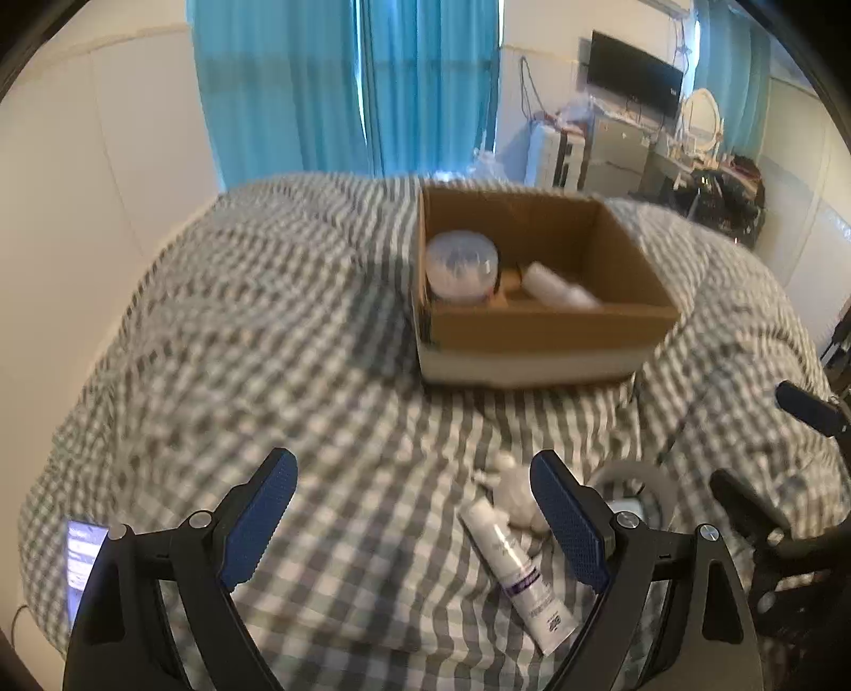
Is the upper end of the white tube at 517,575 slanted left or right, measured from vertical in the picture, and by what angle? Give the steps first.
Ends: upper 469,503; lower 565,644
Result: Left by 34 degrees
